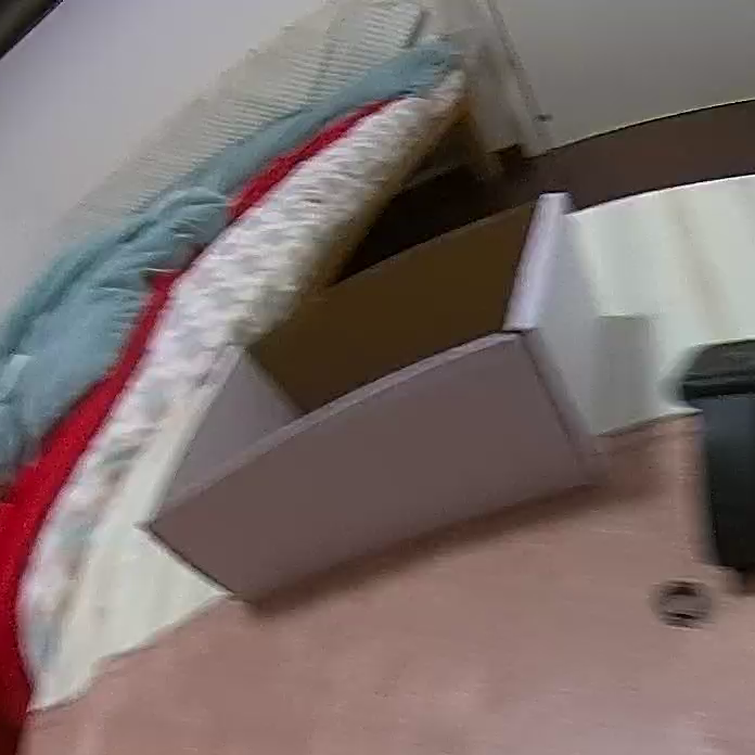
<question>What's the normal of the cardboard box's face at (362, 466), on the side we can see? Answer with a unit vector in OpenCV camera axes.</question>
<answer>(-0.20, 0.59, -0.78)</answer>
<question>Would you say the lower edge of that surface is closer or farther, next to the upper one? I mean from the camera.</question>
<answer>farther</answer>
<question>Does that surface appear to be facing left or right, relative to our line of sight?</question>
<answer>left</answer>
